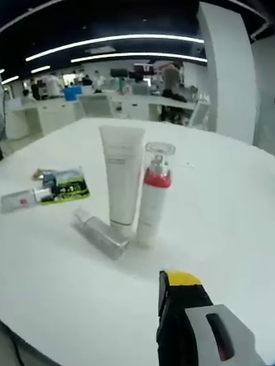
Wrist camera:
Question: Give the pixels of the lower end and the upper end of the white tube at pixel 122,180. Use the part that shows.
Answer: 119,235 and 122,125

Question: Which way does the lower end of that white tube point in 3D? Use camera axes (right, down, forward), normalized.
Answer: x=-0.07, y=0.88, z=0.47

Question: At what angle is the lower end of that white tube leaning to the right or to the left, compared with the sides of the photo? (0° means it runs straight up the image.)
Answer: left by 1 degree

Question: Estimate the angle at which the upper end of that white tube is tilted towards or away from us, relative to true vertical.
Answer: away by 4 degrees

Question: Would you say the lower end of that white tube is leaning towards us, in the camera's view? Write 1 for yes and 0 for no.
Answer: 0

